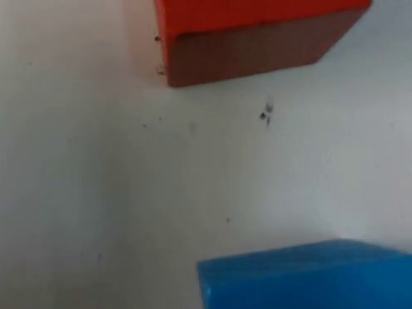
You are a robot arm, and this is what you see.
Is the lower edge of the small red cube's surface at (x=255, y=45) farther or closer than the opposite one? farther
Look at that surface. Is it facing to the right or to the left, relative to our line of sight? right
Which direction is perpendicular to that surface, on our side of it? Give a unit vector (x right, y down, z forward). (0.14, 0.98, -0.12)
